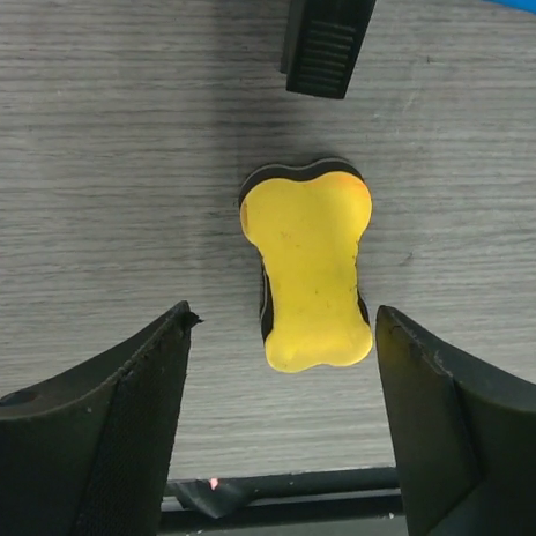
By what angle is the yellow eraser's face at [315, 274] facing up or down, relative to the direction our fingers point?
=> up by 26 degrees
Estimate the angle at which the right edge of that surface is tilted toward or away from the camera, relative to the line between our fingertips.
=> away from the camera by 4 degrees
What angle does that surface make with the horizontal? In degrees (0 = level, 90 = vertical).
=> 5 degrees
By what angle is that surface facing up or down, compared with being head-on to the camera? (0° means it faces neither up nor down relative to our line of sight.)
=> down by 26 degrees
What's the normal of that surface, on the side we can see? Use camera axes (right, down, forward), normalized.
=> [0.03, 0.42, -0.91]
